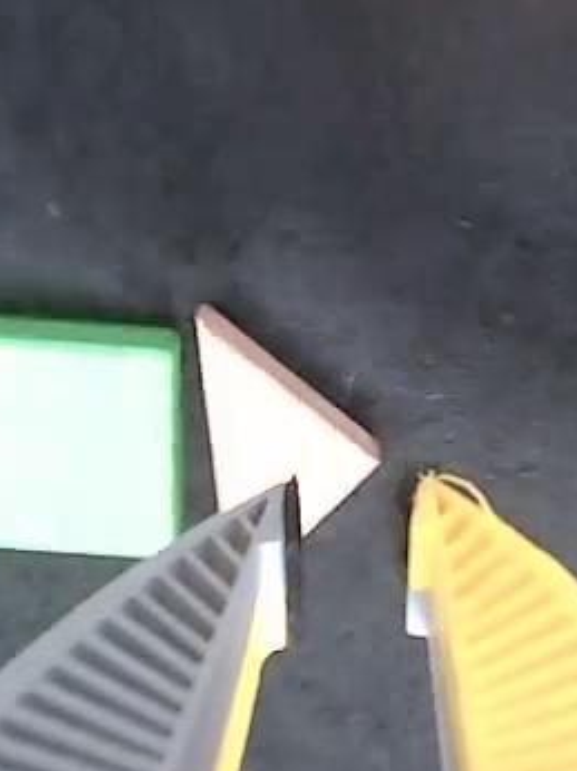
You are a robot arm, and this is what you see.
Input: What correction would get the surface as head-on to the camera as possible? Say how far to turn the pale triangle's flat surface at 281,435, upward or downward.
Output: Turn it upward by 30°.
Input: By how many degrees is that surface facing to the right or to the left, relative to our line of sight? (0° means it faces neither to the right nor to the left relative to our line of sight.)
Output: To the left by 4°.
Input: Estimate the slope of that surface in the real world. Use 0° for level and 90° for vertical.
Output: 1°.
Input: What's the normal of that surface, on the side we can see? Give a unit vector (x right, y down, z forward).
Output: x=-0.06, y=0.45, z=-0.89
